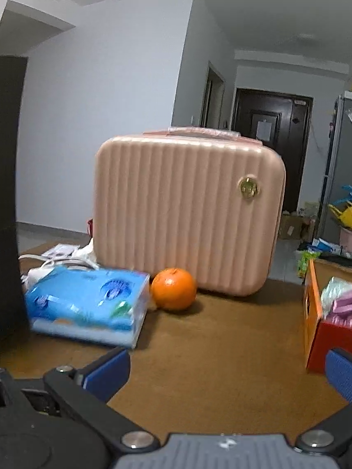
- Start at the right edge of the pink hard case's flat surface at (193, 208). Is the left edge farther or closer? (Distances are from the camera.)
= Farther
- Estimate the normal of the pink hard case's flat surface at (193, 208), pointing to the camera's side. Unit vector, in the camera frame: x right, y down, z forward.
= x=-0.32, y=0.21, z=-0.92
